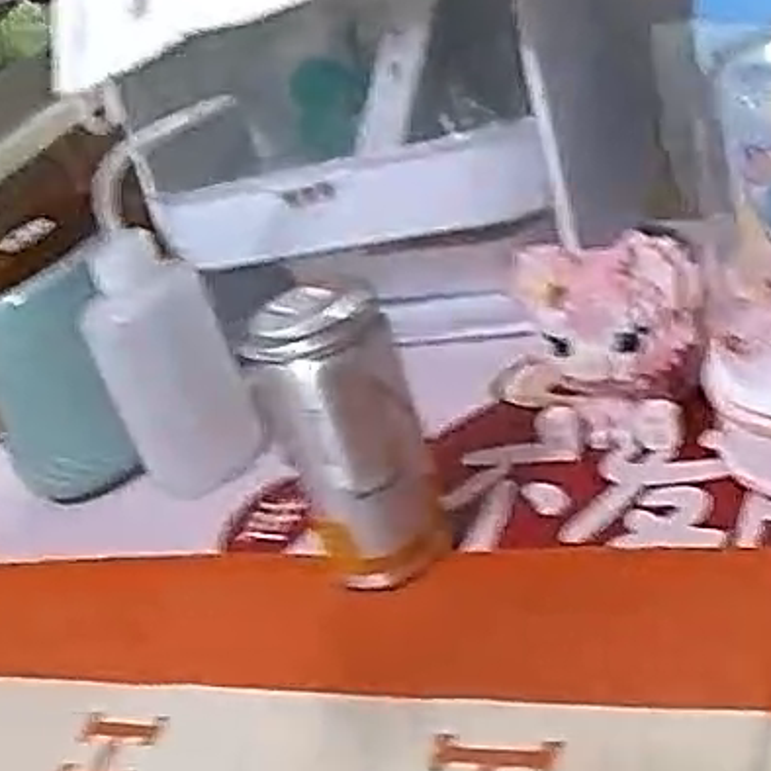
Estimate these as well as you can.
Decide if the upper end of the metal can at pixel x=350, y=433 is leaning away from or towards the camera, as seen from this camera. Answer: towards the camera
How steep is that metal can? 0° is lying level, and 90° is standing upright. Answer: 81 degrees
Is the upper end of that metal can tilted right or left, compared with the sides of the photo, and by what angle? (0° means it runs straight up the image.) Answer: 18 degrees left
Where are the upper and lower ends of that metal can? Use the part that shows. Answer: x=304, y=282 and x=402, y=583
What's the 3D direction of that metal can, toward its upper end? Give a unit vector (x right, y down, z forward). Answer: [-0.30, -0.90, -0.31]
